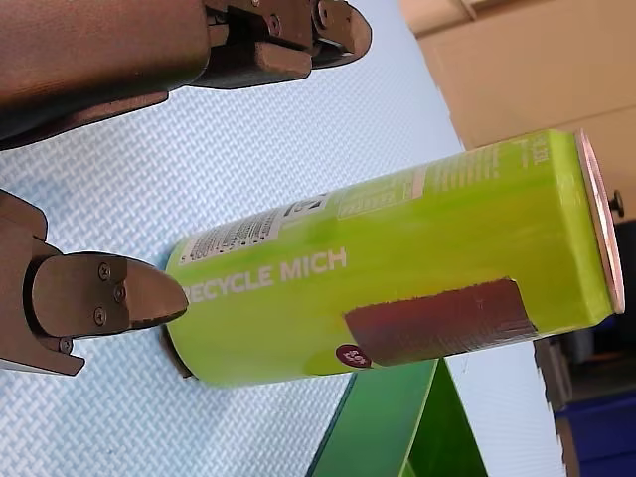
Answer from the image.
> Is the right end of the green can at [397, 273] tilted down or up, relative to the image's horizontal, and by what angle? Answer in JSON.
{"direction": "up", "degrees": 13}
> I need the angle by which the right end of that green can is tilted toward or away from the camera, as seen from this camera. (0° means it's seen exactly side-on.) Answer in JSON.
{"direction": "toward", "degrees": 25}
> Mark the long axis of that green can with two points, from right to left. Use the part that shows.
[612, 220] and [168, 326]
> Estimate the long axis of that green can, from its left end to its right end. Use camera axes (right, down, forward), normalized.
x=0.85, y=-0.24, z=-0.46
